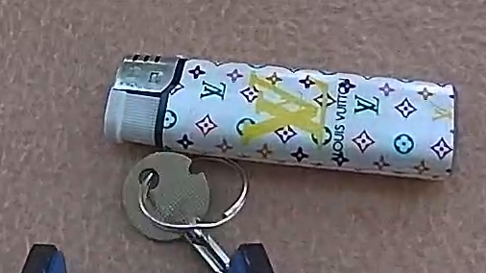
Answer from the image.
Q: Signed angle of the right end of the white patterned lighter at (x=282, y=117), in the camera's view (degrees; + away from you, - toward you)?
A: -6
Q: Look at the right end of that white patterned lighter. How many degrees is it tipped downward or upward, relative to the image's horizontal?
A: 8° downward
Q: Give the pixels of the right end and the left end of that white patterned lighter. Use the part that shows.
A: (x=457, y=141) and (x=107, y=94)
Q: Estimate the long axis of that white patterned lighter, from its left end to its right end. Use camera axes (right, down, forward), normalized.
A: (0.98, 0.14, -0.16)
